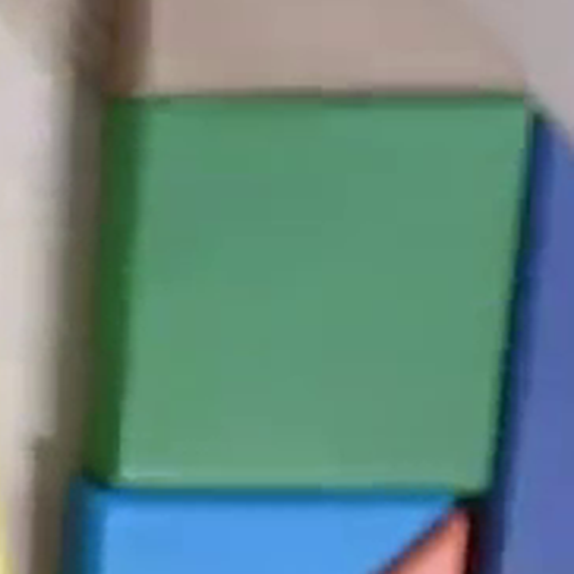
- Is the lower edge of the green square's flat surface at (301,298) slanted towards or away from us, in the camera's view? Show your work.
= Normal (right, down, forward): (0.40, 0.20, -0.89)
Result: Away from us
